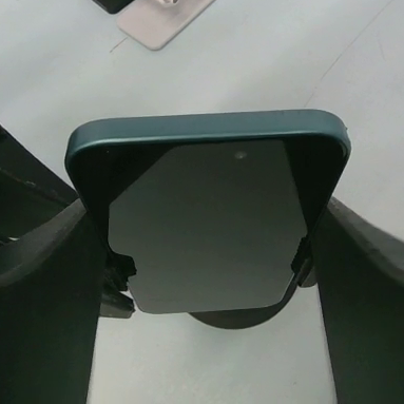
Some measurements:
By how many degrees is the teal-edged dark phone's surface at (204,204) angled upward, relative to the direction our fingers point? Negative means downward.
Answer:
-2
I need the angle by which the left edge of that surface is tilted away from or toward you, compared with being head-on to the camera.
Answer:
3 degrees toward
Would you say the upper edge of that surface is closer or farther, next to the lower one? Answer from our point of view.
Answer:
closer
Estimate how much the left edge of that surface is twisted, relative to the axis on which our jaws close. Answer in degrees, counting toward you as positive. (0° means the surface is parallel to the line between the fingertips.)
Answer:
2
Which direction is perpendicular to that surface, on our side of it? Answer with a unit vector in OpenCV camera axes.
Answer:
(0.03, 0.86, -0.51)
